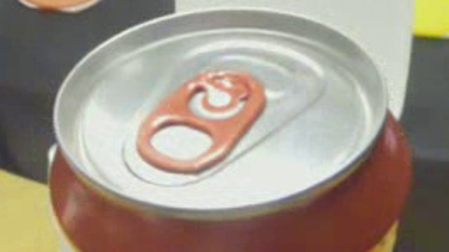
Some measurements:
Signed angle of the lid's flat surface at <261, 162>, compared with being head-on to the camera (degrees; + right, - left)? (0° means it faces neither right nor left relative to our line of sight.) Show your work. Normal (right, down, forward): [-0.11, -0.59, -0.80]
Result: -4
